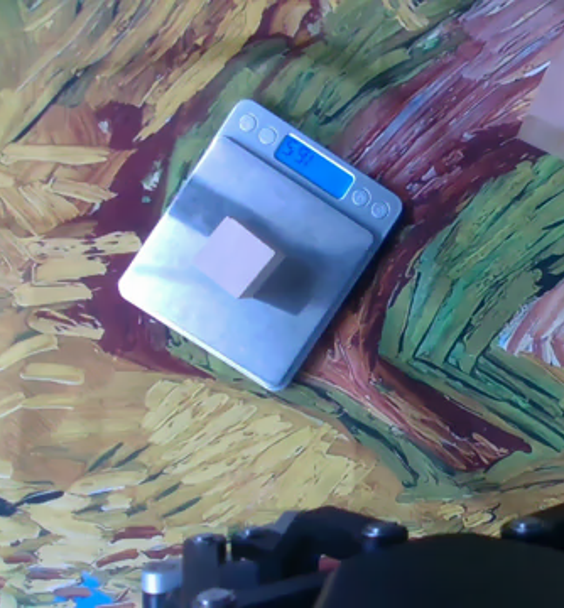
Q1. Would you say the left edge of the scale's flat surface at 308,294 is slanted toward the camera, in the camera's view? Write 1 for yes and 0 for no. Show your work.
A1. Normal (right, down, forward): [-0.21, 0.00, -0.98]
Result: 0

